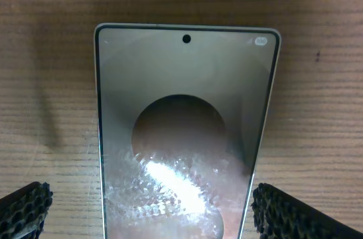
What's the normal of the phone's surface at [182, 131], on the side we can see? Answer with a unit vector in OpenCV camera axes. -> x=0.13, y=0.28, z=-0.95
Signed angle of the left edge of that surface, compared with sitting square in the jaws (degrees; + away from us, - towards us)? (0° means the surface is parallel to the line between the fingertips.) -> 0
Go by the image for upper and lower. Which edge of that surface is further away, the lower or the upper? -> Lower.
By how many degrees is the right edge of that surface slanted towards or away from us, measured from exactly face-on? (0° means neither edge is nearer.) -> 8 degrees away.
